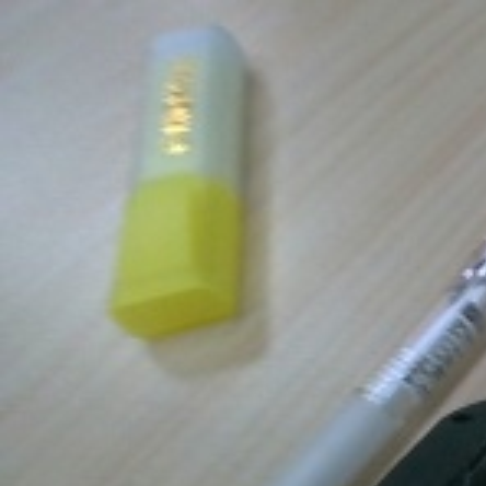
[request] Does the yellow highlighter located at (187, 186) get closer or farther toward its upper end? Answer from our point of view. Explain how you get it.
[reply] Ends: upper (199, 21); lower (175, 340)
Axis, lower to upper (right, down, forward): x=0.04, y=-0.67, z=0.74
Result: Farther.
